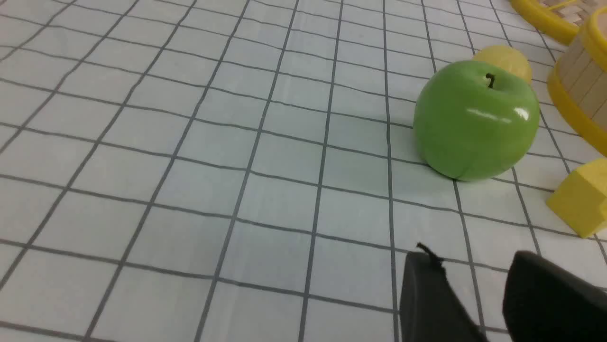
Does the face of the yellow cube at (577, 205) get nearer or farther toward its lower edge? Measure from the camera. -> Farther.
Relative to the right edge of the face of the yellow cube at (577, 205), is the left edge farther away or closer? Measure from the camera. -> Farther away.
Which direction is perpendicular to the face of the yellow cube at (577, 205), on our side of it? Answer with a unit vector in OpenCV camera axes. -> x=-0.86, y=0.26, z=-0.44
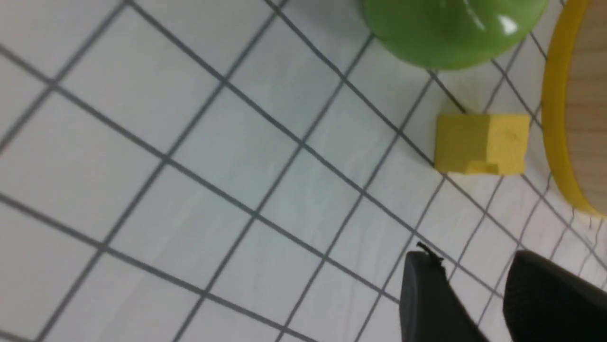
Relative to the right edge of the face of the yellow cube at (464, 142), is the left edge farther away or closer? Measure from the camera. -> Farther away.
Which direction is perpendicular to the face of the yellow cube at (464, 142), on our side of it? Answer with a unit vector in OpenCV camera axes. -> x=-0.86, y=0.01, z=-0.51
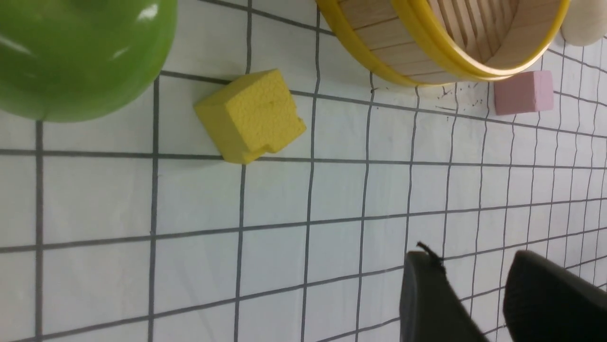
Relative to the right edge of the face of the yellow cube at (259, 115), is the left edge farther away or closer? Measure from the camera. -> Closer.
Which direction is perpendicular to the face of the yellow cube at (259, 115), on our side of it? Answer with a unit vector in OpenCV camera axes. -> x=0.58, y=0.08, z=-0.81
